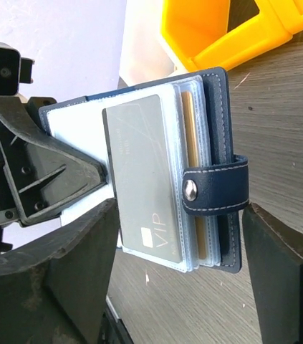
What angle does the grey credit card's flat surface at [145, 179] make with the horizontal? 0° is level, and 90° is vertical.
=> 24°
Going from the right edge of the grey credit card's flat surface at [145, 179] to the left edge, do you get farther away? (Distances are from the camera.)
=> Yes
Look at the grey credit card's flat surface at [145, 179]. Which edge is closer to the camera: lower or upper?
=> The upper edge
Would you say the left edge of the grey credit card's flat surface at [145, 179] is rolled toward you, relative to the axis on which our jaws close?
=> No
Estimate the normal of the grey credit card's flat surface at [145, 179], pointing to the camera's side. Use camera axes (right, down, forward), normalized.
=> (-0.73, 0.17, -0.66)
